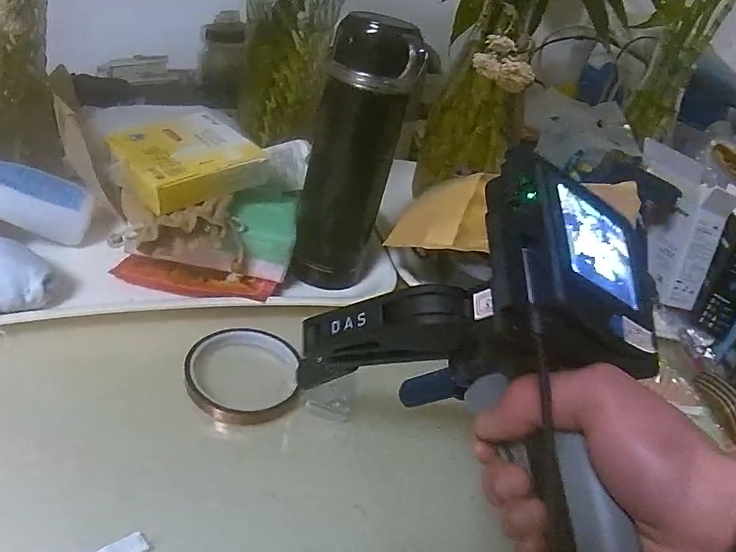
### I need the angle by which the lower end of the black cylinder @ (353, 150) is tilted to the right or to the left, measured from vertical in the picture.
left by 12°

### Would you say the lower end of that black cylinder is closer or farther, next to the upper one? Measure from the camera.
farther

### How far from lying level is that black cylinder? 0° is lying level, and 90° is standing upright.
88°

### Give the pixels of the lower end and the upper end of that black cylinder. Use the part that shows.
(323, 288) and (382, 14)

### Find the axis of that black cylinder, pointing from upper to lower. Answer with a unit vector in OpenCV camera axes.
[-0.22, 0.79, 0.57]

